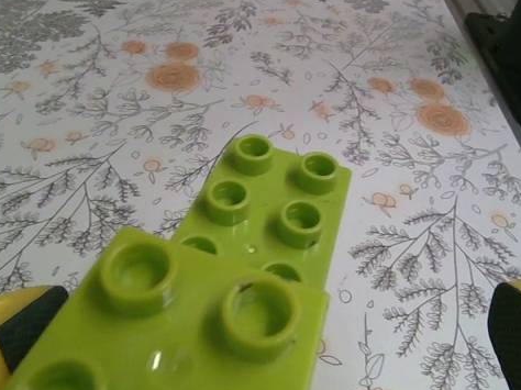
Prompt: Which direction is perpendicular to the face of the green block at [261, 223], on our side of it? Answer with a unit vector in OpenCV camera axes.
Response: [0.09, -0.66, -0.75]

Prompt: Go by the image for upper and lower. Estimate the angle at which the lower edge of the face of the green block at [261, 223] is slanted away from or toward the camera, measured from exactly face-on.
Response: 38 degrees toward.

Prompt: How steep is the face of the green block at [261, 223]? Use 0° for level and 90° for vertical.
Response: 2 degrees.

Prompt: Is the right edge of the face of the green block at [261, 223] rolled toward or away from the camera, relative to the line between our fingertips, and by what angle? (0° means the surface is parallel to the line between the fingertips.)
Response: 7 degrees away.

